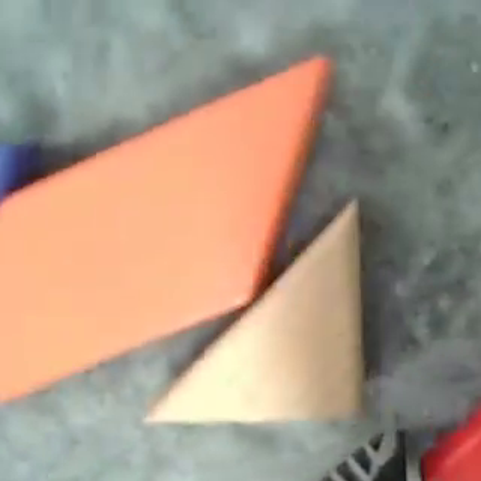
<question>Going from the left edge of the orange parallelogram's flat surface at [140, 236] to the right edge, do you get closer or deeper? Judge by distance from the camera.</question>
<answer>Closer</answer>
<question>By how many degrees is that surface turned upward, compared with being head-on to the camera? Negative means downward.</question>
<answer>-16</answer>
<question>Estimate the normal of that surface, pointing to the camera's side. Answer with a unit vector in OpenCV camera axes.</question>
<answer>[-0.26, 0.25, -0.93]</answer>
